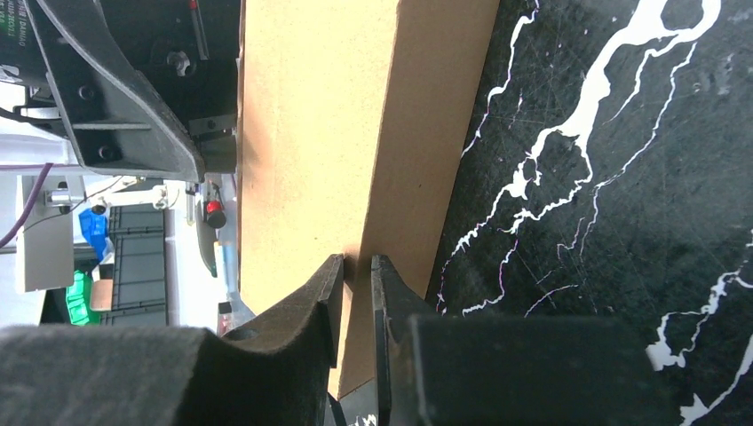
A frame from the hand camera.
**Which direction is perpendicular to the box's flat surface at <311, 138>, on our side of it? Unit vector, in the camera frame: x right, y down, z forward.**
x=-0.69, y=0.18, z=-0.70

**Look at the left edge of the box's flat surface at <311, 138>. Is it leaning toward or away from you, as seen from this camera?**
away

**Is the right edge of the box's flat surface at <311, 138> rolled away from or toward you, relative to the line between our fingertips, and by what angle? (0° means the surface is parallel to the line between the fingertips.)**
44 degrees toward

